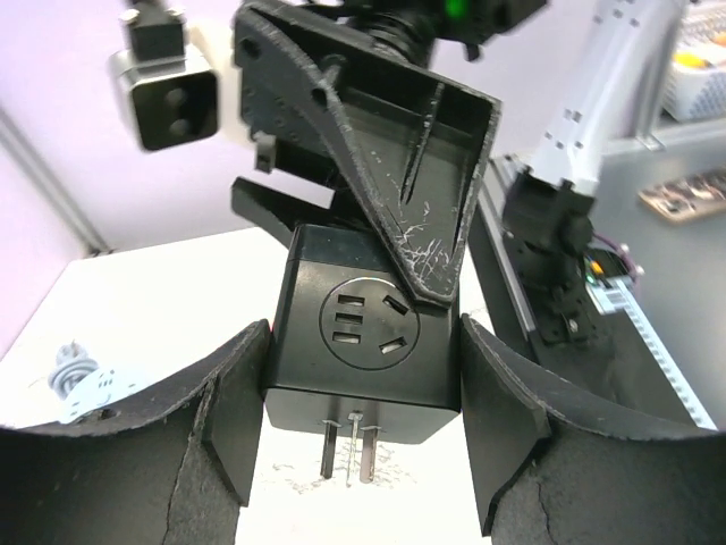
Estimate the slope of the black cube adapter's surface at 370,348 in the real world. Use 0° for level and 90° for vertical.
23°
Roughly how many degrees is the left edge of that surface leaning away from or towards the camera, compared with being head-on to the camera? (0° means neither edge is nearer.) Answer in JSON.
{"direction": "towards", "degrees": 6}
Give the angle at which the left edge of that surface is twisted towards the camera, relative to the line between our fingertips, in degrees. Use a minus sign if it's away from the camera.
6
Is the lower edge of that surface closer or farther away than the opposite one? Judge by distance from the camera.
closer
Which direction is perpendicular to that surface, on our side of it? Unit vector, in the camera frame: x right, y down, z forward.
[0.09, -0.51, -0.85]
